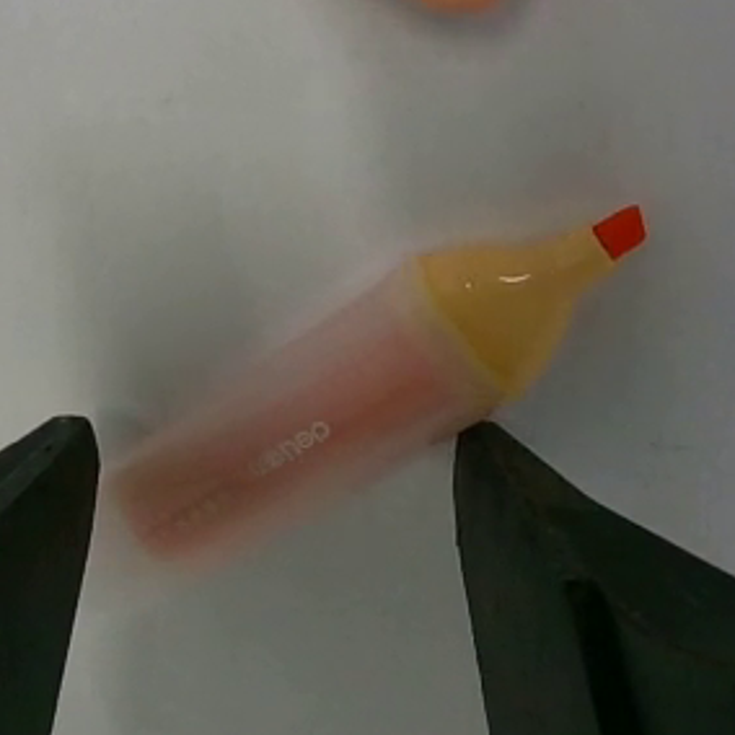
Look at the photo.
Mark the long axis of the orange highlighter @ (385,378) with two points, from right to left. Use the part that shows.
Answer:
(644,218) and (131,534)
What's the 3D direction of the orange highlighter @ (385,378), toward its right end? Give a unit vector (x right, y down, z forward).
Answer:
(0.80, -0.50, -0.34)
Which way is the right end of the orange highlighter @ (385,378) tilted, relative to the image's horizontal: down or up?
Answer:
up
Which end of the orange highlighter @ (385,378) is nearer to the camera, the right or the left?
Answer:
right
